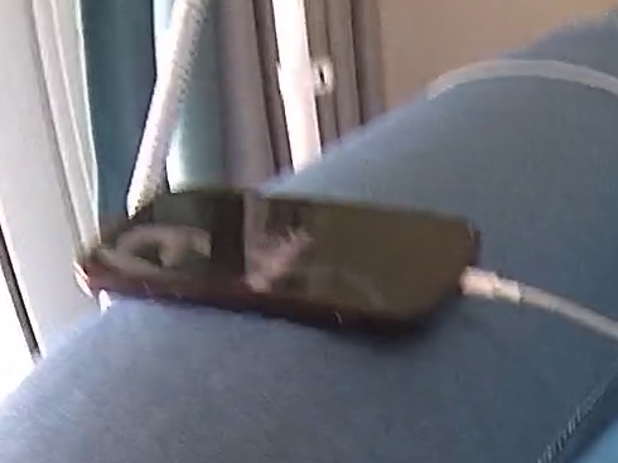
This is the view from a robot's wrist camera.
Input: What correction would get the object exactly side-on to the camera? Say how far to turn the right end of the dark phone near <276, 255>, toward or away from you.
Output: turn it 24 degrees away from me
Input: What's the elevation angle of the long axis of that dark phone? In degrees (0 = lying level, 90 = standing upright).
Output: 7 degrees
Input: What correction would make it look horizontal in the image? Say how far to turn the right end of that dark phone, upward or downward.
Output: turn it 6 degrees up
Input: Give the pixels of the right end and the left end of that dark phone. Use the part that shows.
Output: <471, 282> and <82, 240>
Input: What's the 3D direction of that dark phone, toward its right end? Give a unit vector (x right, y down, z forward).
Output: [0.92, 0.14, -0.37]
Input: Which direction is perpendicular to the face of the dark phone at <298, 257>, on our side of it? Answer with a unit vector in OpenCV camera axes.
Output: [-0.07, -0.87, -0.49]
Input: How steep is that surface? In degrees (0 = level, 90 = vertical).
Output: 8 degrees
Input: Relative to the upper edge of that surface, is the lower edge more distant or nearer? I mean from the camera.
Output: nearer
